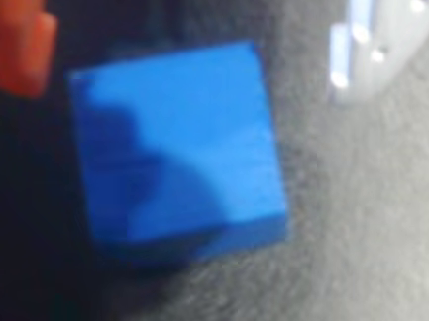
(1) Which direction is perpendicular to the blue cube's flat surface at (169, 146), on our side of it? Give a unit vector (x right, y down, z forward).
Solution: [-0.10, -0.20, -0.97]
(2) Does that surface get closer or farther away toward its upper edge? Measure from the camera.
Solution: farther away
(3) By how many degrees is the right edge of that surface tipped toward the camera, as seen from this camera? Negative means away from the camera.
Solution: 10
